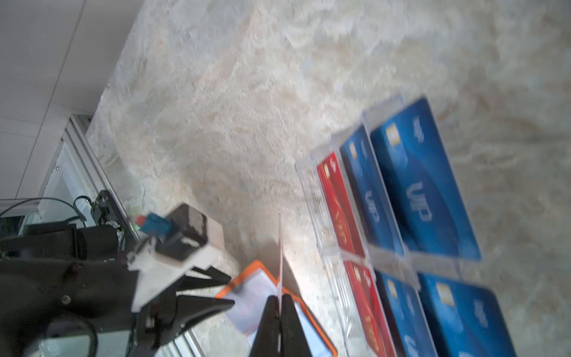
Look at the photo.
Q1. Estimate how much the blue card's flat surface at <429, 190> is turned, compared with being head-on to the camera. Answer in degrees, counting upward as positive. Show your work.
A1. Normal (right, down, forward): (-0.93, 0.15, -0.34)
Result: -12

